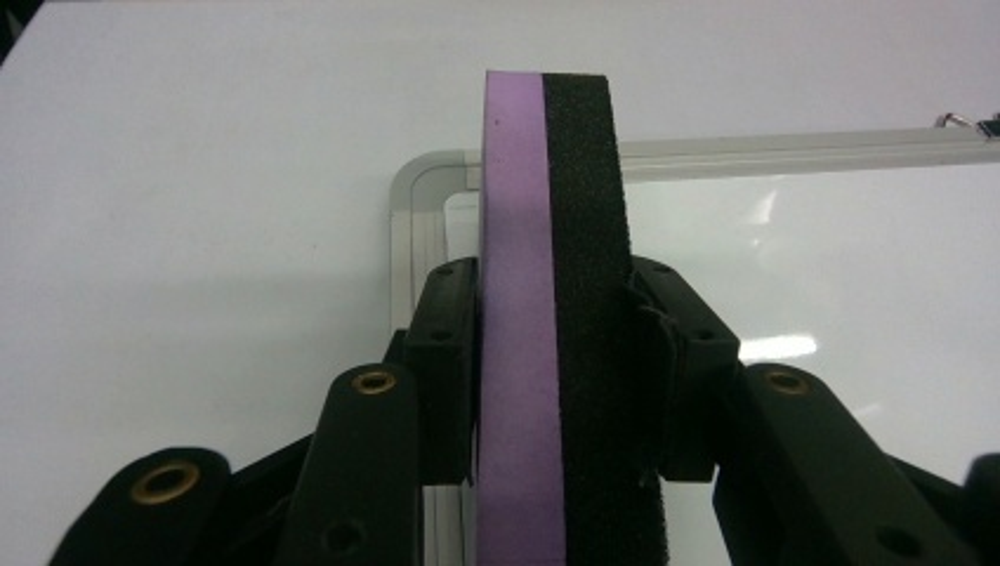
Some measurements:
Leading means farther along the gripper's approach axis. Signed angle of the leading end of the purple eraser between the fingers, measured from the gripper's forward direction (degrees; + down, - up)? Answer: -44
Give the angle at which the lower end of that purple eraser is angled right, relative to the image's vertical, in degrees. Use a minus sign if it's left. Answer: 1
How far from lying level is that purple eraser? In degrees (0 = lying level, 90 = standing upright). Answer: 2 degrees
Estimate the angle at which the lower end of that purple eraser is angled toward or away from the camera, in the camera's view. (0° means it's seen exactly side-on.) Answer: 31 degrees toward
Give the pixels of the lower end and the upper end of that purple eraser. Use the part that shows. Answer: 523,565 and 514,73
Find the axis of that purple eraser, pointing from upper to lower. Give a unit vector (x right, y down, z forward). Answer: [0.00, 0.88, -0.47]
